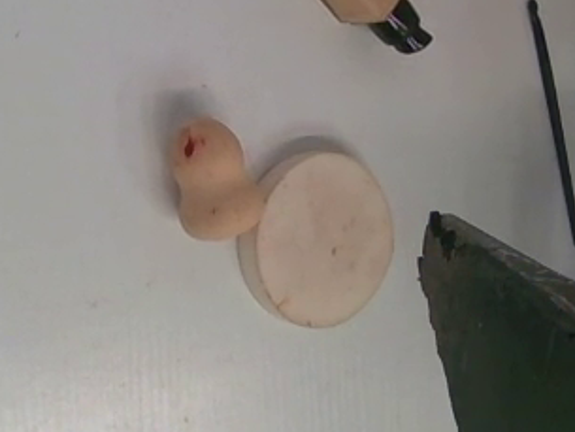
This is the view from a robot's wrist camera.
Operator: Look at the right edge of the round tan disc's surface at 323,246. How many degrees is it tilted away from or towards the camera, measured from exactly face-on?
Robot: away from the camera by 39 degrees
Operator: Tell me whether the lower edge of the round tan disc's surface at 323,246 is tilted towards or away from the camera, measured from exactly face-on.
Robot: away from the camera
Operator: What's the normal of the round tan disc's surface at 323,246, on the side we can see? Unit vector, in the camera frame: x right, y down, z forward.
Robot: (0.59, 0.10, -0.80)
